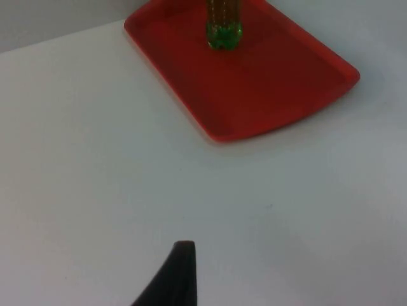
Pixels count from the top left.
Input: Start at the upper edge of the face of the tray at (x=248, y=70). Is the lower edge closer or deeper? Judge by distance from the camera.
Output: Closer.
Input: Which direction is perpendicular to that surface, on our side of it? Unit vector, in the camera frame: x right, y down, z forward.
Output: [-0.04, -0.65, -0.76]
